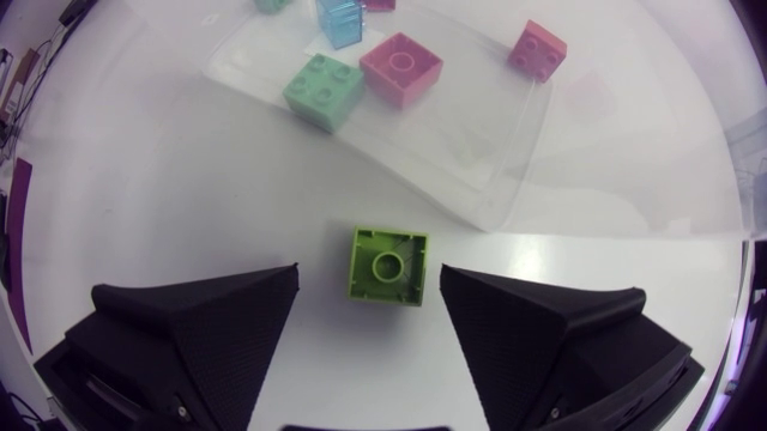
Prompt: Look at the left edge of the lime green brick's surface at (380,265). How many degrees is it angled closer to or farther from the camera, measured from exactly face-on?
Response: closer by 3°

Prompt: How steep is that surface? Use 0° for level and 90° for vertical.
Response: 1°

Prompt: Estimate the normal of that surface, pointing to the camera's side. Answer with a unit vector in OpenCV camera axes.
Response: [0.06, -0.15, -0.99]

